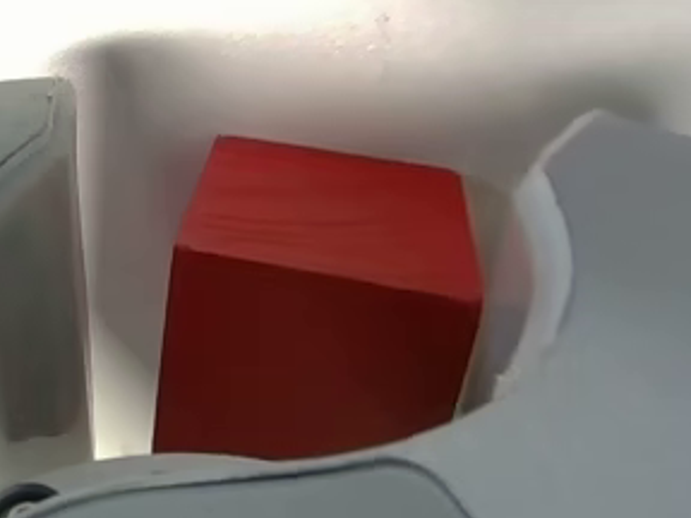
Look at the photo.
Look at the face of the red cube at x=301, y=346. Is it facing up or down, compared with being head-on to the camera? Down
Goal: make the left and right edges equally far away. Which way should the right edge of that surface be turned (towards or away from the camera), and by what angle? Turn it away from the camera by 5 degrees
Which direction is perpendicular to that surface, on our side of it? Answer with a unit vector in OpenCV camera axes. [-0.03, 0.44, -0.90]
